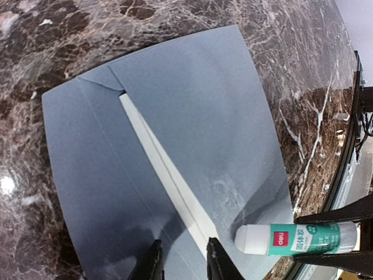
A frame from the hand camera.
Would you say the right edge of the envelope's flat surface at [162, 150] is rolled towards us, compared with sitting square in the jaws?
No

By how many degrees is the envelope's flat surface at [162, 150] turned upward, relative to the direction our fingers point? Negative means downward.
21

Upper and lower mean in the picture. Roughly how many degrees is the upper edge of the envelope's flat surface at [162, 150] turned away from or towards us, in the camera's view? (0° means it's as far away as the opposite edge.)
Towards by 5 degrees

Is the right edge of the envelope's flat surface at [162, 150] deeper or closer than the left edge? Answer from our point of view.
Deeper

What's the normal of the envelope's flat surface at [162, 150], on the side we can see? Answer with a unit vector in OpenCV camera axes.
x=0.52, y=0.03, z=-0.86

